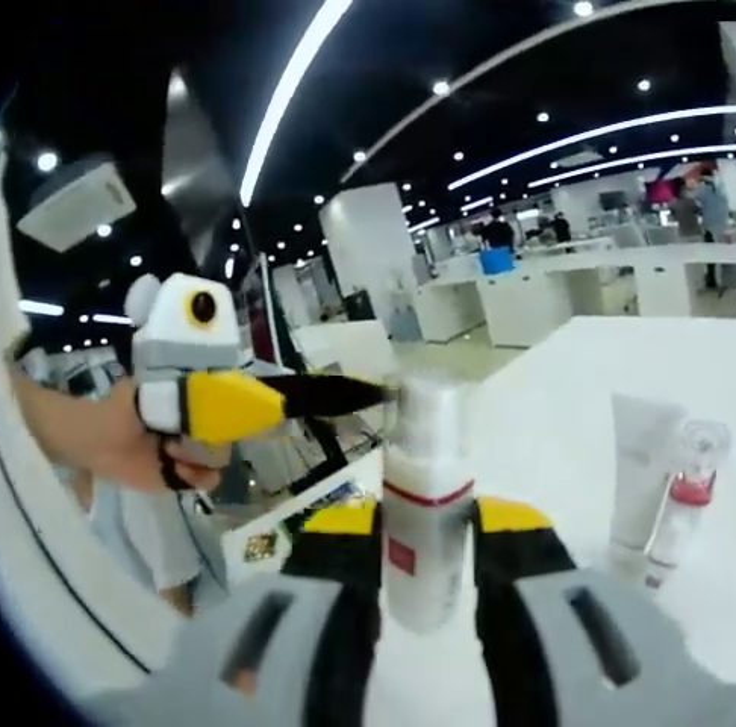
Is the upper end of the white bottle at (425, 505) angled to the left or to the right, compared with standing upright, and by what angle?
Right by 23°.
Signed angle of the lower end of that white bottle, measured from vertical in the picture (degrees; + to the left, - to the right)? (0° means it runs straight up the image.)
4
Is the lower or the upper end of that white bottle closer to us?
Upper.
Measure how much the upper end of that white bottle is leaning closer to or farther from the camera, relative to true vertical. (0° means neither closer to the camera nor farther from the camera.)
Farther by 7°.
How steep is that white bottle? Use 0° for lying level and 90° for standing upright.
66°.
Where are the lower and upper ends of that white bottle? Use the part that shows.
(416, 632) and (434, 376)
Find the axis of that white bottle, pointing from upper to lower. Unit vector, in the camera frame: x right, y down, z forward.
x=-0.04, y=0.99, z=0.09
